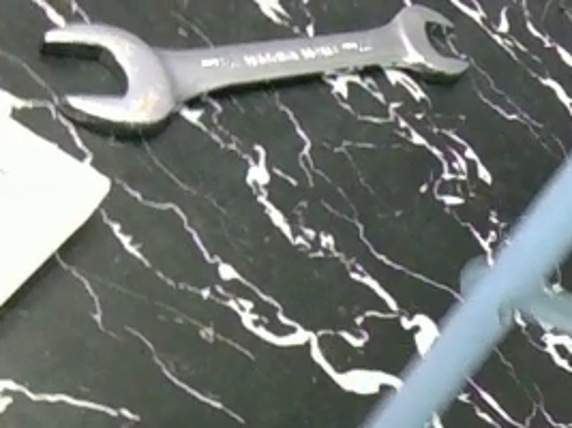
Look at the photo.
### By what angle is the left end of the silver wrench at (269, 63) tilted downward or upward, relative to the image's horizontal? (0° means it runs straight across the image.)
7° down

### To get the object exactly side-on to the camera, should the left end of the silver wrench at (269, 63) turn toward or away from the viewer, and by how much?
turn it 38° away from the viewer

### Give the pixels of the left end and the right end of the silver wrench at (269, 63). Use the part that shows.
(56, 89) and (462, 41)

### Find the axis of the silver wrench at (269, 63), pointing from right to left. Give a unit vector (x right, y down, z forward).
(-0.78, 0.24, -0.58)

